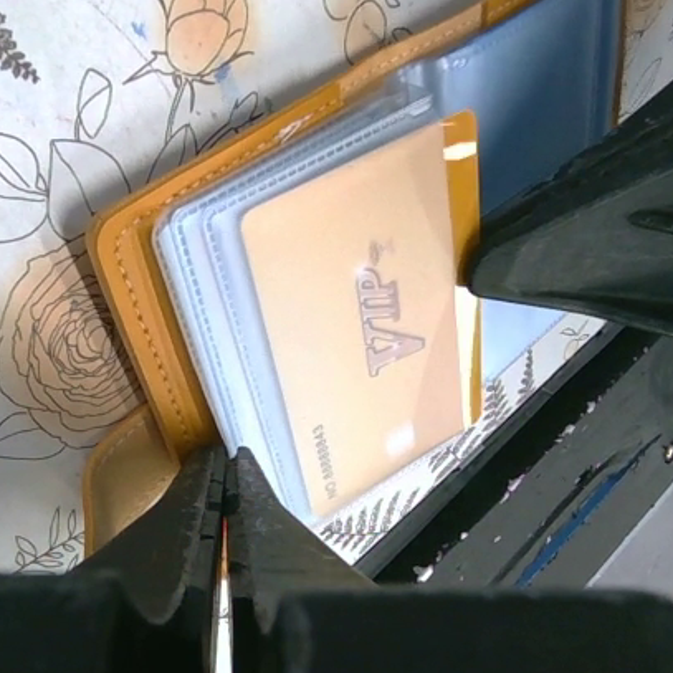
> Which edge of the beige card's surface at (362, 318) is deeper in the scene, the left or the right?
right
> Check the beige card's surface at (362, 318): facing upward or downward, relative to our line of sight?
down
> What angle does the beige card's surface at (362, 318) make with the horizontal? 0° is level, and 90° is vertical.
5°
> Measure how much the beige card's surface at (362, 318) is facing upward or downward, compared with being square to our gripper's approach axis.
up by 23°
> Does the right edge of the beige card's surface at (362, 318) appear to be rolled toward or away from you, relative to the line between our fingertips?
away
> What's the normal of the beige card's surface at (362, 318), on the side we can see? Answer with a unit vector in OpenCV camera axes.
(0.65, 0.35, -0.68)
